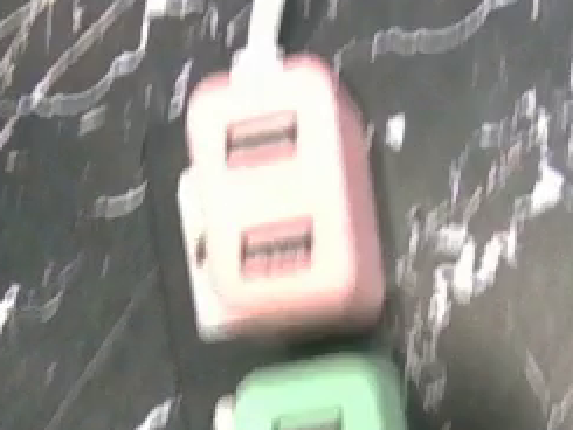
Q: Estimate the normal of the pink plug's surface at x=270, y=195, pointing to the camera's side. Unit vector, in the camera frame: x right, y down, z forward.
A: (-0.22, -0.16, -0.96)
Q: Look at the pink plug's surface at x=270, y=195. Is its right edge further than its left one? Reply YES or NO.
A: NO
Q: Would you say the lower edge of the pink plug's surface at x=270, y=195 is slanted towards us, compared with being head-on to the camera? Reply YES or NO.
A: YES
